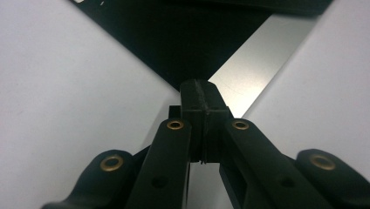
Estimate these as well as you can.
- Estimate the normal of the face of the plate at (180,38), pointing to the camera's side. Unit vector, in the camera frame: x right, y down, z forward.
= [0.09, -0.37, -0.92]
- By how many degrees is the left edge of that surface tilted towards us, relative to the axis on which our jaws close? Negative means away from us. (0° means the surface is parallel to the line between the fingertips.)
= 5
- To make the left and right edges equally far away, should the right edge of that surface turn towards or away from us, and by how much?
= turn it 5° towards us
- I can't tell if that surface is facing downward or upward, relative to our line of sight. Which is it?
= up
